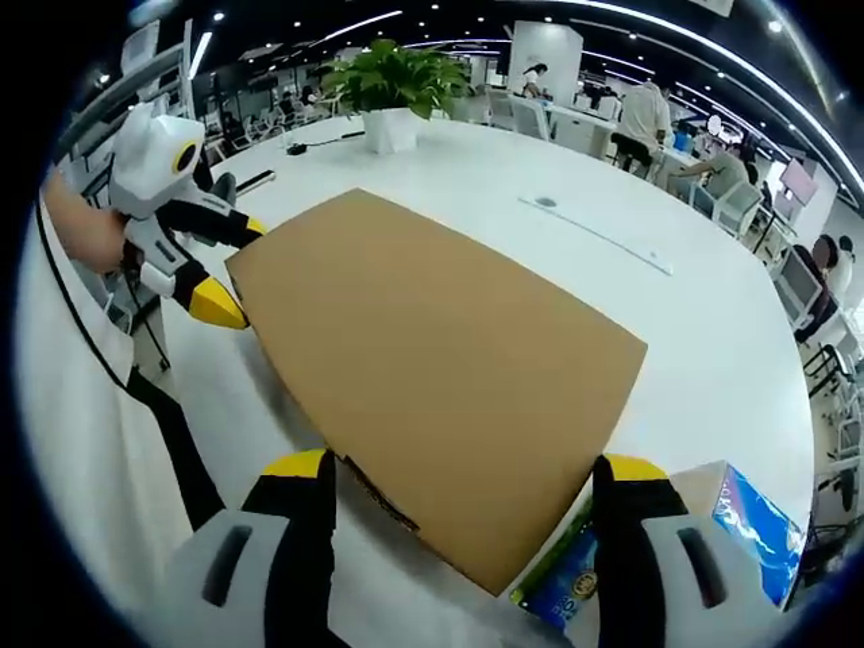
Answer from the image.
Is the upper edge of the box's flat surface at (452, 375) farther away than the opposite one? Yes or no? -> Yes.
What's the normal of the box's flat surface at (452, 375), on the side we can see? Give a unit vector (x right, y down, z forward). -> [-0.04, -0.63, -0.78]
